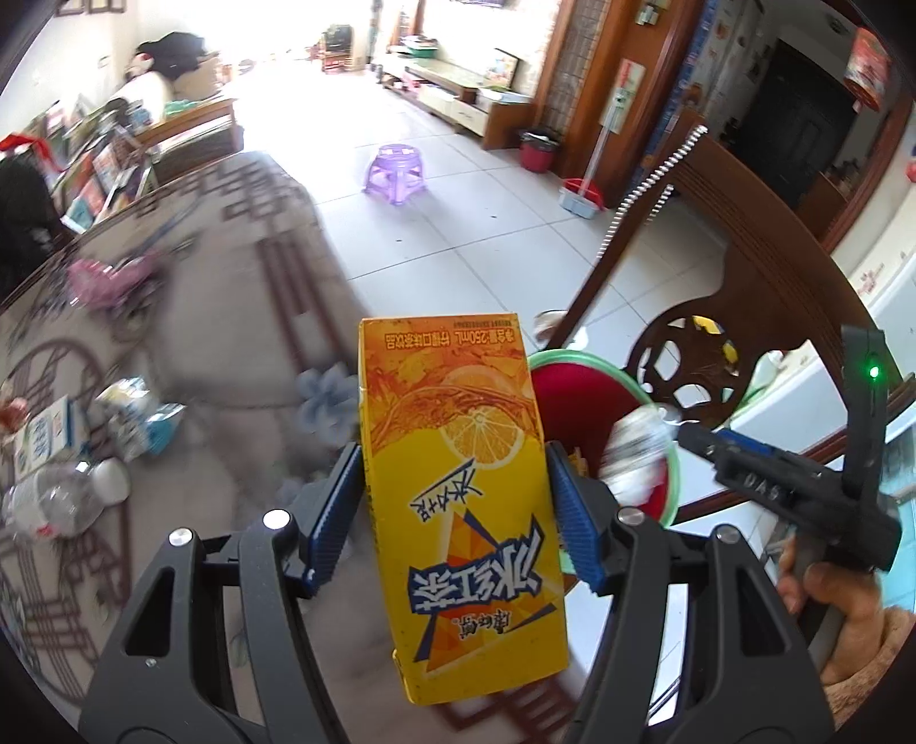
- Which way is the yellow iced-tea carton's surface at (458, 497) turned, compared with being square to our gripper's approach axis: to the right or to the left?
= to the right
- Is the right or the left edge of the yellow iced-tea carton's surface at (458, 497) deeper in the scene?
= the right edge
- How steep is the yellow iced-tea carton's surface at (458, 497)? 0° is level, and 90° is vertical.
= 10 degrees
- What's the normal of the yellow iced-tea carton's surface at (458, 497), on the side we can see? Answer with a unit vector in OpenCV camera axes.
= [0.17, -0.34, -0.92]
